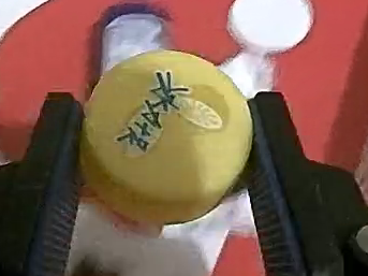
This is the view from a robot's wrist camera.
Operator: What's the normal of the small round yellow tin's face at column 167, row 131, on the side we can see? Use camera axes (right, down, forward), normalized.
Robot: [0.00, -0.27, -0.96]
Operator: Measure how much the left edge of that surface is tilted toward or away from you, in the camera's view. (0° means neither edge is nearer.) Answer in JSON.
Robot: {"direction": "away", "degrees": 1}
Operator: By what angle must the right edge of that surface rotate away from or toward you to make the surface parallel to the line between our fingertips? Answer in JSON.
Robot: {"turn": "away", "degrees": 2}
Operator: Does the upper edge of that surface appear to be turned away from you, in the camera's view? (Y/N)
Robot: Y
